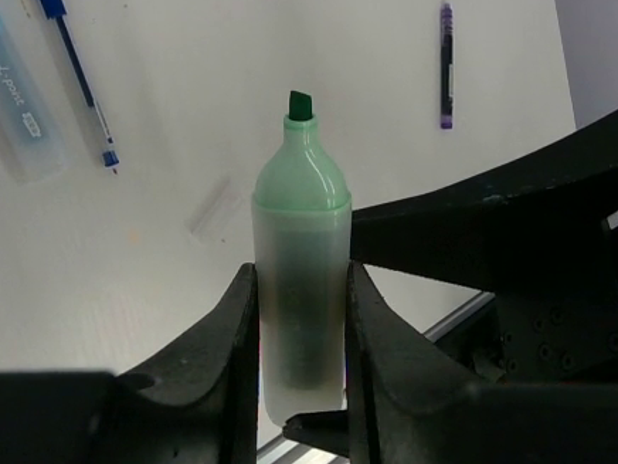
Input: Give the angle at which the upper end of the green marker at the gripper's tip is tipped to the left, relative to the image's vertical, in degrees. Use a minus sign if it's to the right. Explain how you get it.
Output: Ends: upper (299, 91); lower (303, 426)
Result: 1
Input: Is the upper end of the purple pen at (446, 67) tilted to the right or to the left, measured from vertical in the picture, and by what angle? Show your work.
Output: Ends: upper (446, 1); lower (446, 129)
Result: 0°
